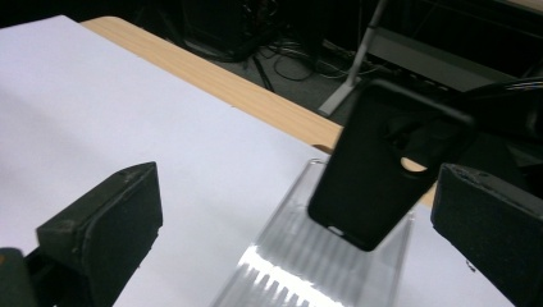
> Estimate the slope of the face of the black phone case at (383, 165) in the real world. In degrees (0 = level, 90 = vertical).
85 deg
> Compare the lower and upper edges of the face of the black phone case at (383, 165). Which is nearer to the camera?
the upper edge
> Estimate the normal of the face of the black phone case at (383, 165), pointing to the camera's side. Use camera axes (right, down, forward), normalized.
(-0.44, 0.54, -0.71)
